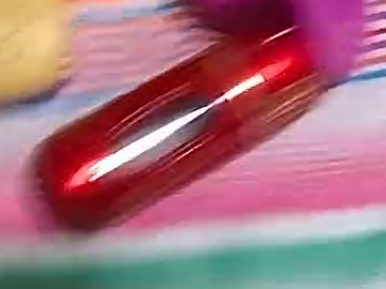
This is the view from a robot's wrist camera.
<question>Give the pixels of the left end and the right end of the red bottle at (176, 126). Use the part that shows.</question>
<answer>(43, 198) and (310, 54)</answer>
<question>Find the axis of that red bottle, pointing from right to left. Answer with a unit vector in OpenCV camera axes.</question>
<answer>(-0.85, 0.47, -0.22)</answer>
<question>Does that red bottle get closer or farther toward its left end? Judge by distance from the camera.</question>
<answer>Closer</answer>
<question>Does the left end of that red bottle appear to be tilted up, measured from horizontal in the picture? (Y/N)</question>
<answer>N</answer>
